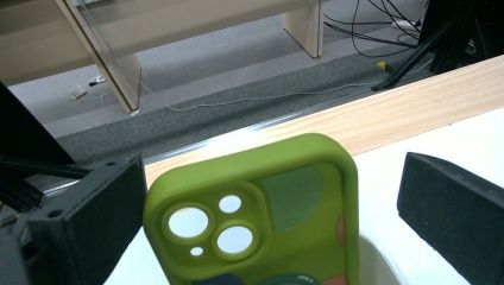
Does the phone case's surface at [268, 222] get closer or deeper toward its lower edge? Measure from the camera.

deeper

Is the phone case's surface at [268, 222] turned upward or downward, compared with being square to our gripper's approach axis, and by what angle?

6° downward

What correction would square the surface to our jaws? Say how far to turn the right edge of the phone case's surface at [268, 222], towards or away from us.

turn it 7° towards us

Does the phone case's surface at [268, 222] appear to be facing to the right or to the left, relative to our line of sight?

to the right

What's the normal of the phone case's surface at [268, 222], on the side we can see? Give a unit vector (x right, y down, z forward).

[0.13, 0.39, -0.91]

